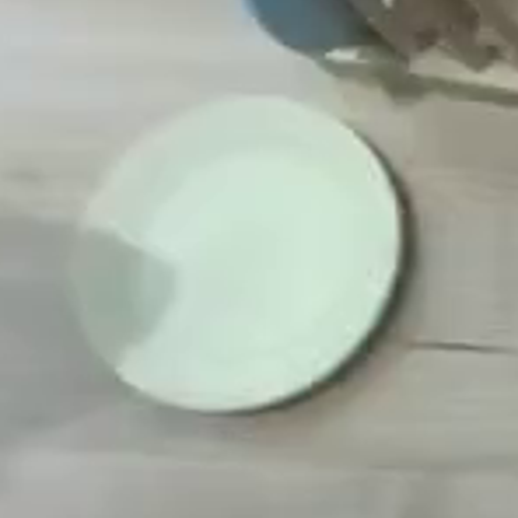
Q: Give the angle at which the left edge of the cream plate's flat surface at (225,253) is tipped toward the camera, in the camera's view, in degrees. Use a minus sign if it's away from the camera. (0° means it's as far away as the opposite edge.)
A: -36
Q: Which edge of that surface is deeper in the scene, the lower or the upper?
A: Upper
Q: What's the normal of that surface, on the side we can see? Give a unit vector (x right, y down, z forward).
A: x=-0.54, y=-0.32, z=-0.77
